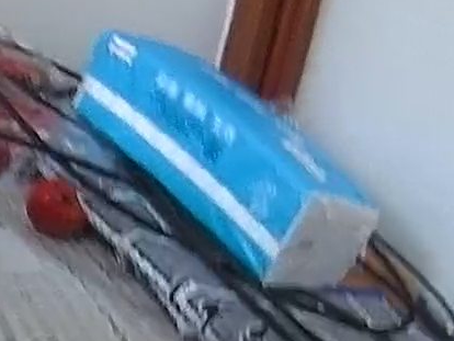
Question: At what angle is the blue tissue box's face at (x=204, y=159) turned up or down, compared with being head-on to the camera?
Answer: Up by 5°.

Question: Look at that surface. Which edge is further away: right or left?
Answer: The left edge.

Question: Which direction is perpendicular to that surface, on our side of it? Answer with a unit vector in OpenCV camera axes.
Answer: x=-0.57, y=-0.07, z=-0.82

